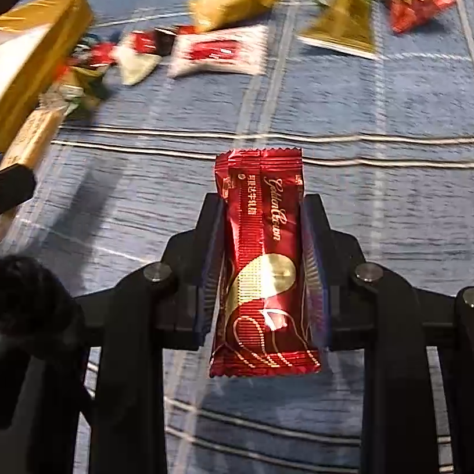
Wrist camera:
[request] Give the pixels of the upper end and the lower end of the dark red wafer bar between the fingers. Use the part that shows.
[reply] (262, 148) and (262, 376)
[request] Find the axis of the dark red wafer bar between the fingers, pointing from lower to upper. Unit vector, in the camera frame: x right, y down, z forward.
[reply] x=0.04, y=-0.91, z=0.42
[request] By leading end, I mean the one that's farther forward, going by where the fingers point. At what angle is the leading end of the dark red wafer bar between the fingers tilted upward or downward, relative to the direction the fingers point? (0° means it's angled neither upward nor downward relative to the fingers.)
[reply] Upward by 30°.
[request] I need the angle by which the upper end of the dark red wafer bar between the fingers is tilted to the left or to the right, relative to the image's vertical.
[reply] 0°.
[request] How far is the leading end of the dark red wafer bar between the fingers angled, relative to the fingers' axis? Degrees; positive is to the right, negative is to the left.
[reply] 0
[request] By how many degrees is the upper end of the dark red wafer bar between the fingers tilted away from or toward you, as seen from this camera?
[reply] Away from me by 23°.
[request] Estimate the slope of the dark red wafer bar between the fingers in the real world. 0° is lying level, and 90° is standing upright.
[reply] 4°.
